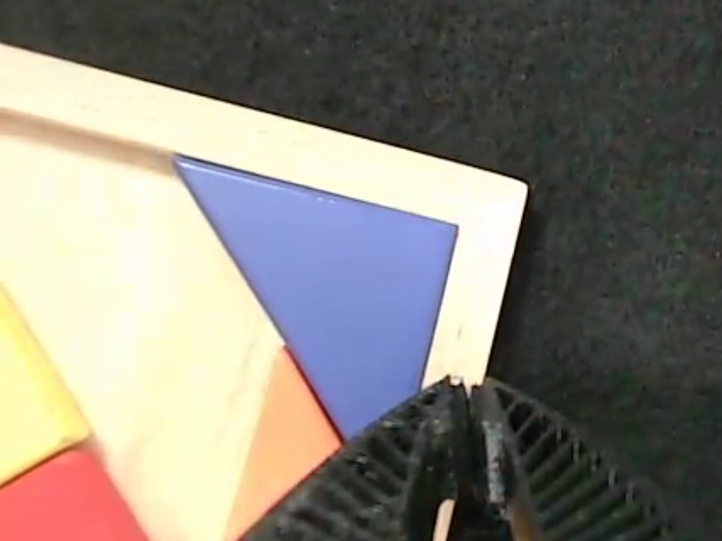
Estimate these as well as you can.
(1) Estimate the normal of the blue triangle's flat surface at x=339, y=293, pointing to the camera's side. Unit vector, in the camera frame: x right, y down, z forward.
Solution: x=-0.13, y=-0.06, z=-0.99
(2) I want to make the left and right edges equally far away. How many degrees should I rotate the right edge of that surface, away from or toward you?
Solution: Turn it 9 deg away from me
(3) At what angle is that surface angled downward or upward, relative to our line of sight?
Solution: 2 deg up
